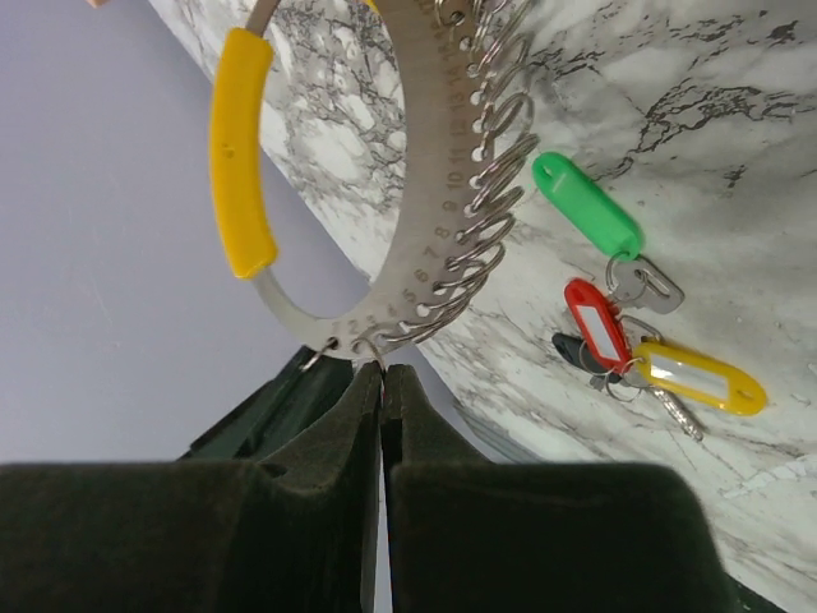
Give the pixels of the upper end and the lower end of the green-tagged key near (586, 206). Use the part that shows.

(538, 156) and (635, 257)

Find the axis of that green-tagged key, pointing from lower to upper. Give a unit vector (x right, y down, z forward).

x=-0.64, y=-0.75, z=0.16

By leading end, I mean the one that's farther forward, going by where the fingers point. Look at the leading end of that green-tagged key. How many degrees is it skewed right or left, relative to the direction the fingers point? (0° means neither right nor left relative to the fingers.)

Left by 43 degrees

